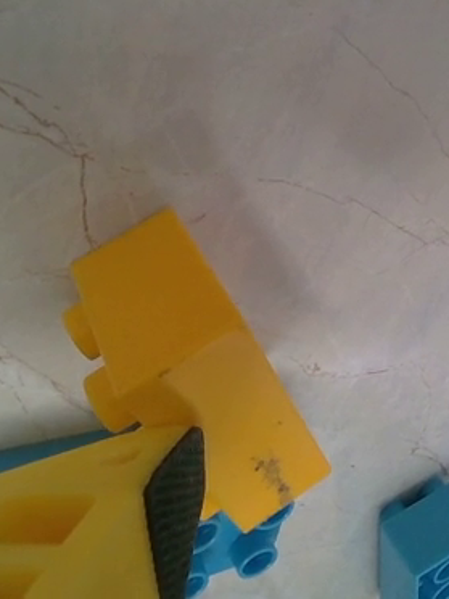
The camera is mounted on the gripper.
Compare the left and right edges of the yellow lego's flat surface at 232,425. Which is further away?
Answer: Right
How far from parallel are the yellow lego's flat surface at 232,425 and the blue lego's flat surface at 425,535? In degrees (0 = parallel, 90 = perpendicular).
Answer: 85 degrees
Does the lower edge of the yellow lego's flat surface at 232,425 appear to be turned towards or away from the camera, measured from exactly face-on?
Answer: Away
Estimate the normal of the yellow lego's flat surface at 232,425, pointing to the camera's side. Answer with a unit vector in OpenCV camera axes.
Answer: (0.39, 0.49, -0.78)
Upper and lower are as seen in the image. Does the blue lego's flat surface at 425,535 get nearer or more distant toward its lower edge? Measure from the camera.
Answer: Nearer
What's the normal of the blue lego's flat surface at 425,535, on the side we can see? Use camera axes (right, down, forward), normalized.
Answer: (-0.22, -0.71, -0.67)
